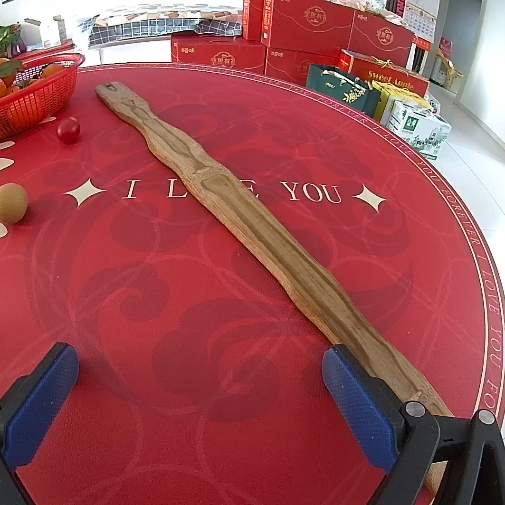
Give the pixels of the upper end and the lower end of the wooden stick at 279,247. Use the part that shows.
96,87 and 436,430
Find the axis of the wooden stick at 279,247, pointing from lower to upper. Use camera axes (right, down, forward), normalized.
[-0.63, -0.66, 0.41]
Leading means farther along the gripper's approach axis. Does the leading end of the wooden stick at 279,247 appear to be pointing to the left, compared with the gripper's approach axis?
Yep.
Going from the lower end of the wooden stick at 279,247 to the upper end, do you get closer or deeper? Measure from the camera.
Deeper.
